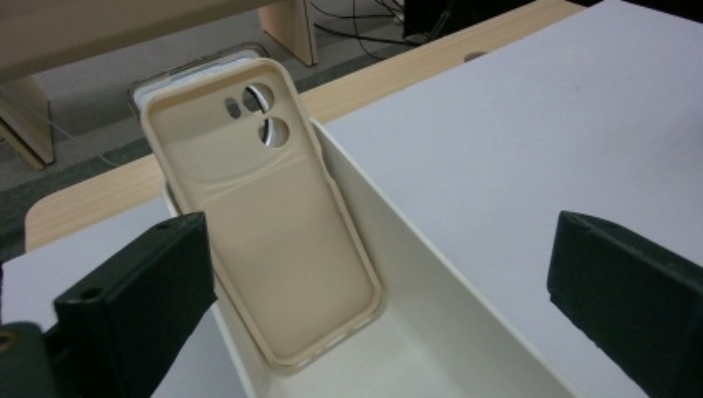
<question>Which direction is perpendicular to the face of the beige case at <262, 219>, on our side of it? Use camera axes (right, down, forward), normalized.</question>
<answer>x=0.35, y=0.03, z=-0.94</answer>
